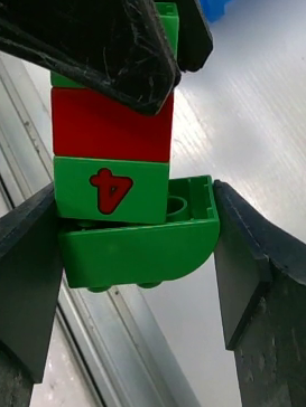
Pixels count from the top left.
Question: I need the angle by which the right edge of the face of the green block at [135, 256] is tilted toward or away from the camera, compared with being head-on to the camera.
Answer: 3 deg toward

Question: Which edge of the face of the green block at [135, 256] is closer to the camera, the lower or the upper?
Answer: upper

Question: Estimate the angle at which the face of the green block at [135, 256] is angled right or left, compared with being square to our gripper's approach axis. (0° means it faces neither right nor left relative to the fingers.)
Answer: 1 deg right

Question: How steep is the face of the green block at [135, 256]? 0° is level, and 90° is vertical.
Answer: 38 deg

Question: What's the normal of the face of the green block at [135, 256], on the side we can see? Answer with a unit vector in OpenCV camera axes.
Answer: x=-0.01, y=0.46, z=-0.89

